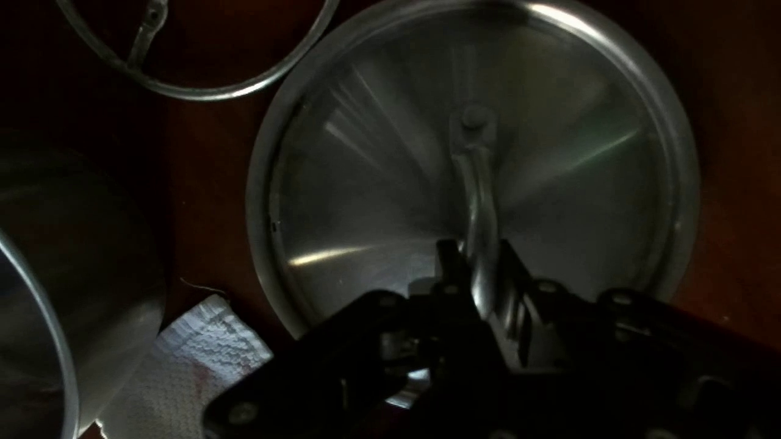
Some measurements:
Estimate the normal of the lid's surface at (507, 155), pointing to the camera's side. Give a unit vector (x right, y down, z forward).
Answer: x=-0.07, y=0.24, z=-0.97
